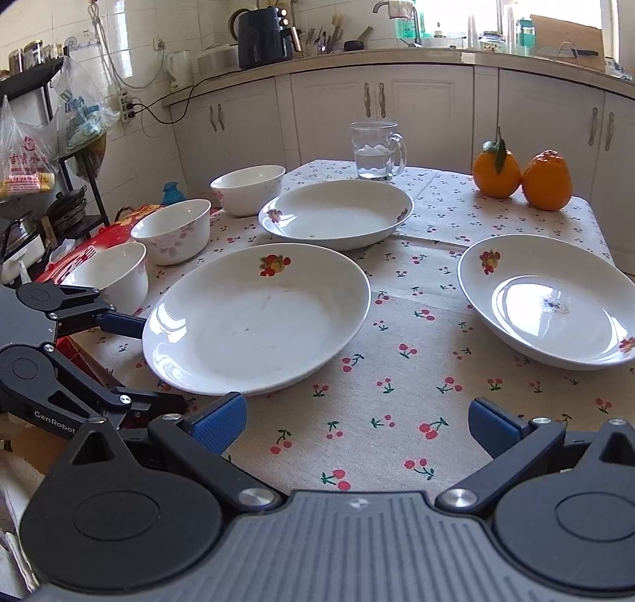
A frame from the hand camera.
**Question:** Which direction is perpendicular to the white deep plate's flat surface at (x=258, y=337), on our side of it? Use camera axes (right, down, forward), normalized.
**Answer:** [-0.12, -0.79, -0.60]

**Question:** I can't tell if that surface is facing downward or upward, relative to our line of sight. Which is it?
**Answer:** upward

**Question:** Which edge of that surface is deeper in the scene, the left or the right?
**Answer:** the left edge

